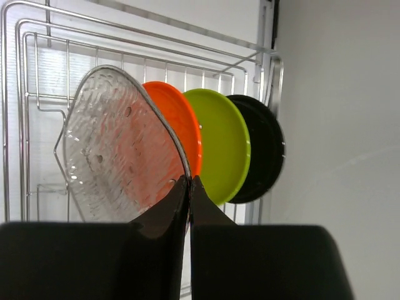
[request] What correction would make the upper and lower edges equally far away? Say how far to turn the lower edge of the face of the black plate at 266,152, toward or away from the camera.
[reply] Turn it 4 deg toward the camera.
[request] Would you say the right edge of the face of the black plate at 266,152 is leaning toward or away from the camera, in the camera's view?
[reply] Toward.
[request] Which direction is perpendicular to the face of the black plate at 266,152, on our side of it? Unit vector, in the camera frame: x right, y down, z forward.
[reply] (-0.58, 0.06, -0.81)
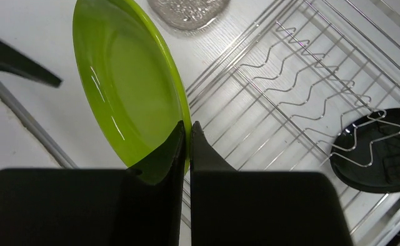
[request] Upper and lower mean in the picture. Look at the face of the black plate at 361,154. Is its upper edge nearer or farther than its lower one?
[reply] Farther.
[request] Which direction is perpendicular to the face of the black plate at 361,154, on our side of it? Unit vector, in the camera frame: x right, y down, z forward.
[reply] (-0.55, -0.72, -0.42)
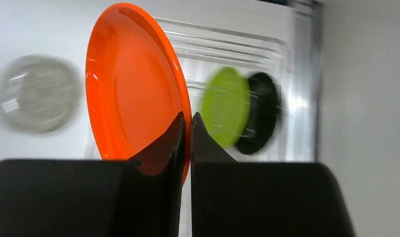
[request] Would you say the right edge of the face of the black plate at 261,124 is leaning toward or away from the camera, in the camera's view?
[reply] Toward.
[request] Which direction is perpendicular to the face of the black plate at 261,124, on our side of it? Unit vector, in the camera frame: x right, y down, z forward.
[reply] (-0.84, -0.21, -0.50)
